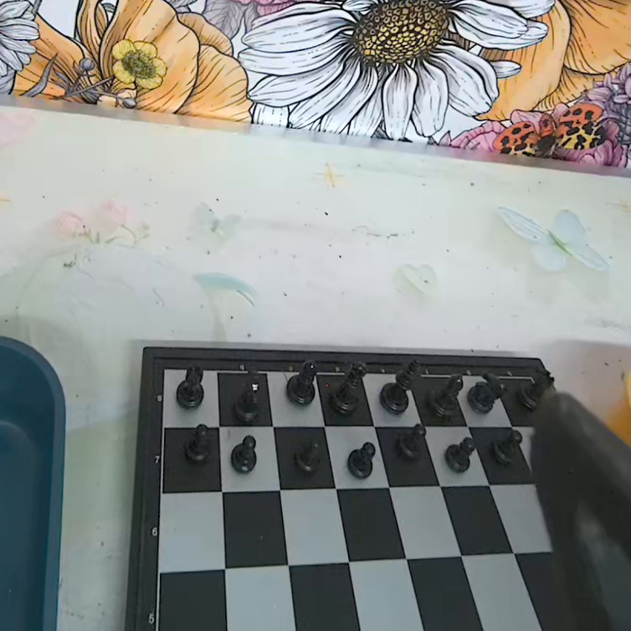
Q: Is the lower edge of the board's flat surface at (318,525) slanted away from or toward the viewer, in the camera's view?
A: toward
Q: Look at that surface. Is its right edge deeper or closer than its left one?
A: deeper
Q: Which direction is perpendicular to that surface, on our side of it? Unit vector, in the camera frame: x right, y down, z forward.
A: x=0.27, y=-0.58, z=-0.77
